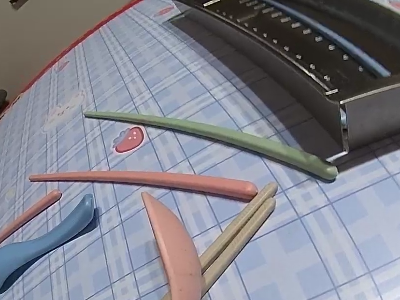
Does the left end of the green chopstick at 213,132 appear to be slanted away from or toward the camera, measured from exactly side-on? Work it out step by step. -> Ends: left 84,114; right 337,175
Axis, right to left (right, down, forward): (-0.72, -0.21, 0.66)
Result: away
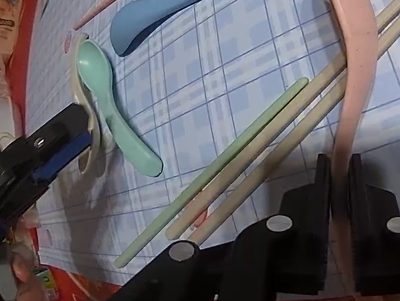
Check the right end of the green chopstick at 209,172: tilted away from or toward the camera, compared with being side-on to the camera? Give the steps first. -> Ends: right 306,78; left 116,267
Axis, left to right (right, down, forward): (0.55, -0.57, -0.61)
Result: toward
